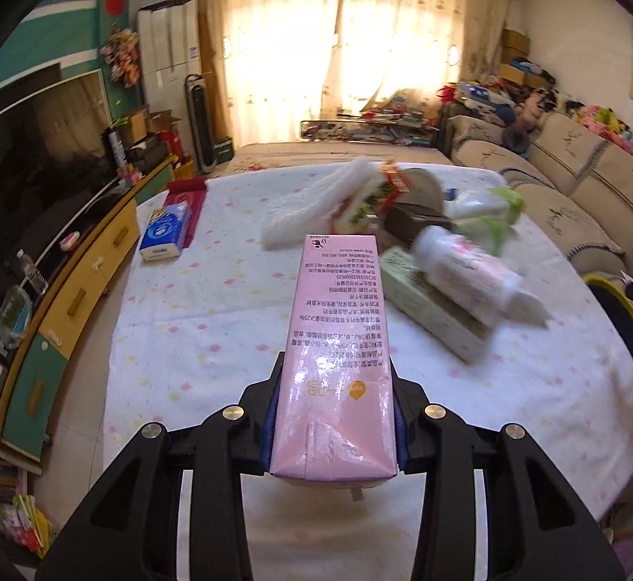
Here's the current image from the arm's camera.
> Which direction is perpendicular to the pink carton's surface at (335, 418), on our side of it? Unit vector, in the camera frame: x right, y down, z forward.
x=-0.05, y=-0.76, z=-0.65
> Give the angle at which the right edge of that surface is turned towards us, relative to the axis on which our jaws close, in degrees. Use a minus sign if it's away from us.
2
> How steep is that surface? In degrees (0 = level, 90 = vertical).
7°
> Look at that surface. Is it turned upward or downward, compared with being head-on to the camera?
Up
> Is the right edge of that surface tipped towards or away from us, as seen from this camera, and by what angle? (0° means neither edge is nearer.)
0°
